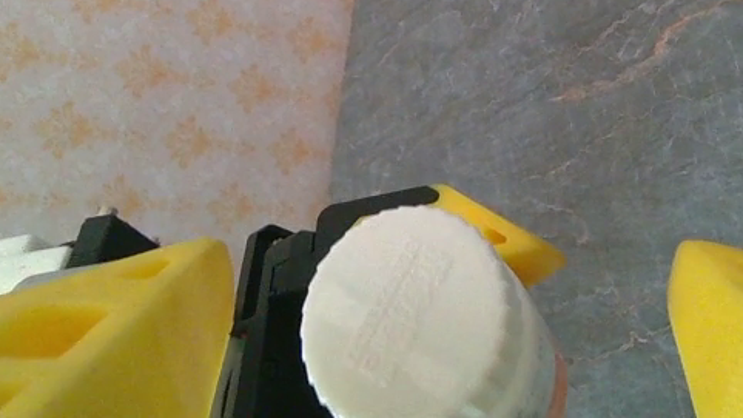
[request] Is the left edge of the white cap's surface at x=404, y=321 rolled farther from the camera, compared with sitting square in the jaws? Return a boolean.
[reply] True
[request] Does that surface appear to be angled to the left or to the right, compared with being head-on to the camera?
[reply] Left
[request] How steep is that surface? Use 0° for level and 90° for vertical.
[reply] 48°
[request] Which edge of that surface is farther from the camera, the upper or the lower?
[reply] Upper
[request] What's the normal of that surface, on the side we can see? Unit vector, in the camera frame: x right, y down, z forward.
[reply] x=-0.25, y=-0.44, z=-0.86
